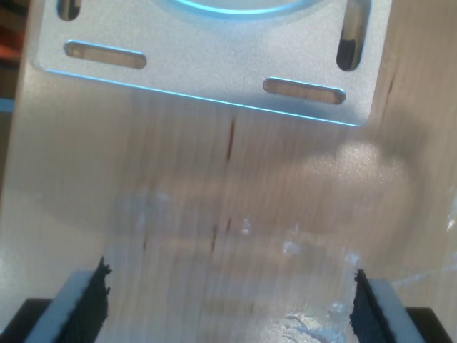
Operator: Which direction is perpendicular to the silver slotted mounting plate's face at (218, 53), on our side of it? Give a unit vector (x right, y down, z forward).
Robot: [0.00, 0.11, -0.99]
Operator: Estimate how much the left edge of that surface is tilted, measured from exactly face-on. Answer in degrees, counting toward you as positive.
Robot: -1
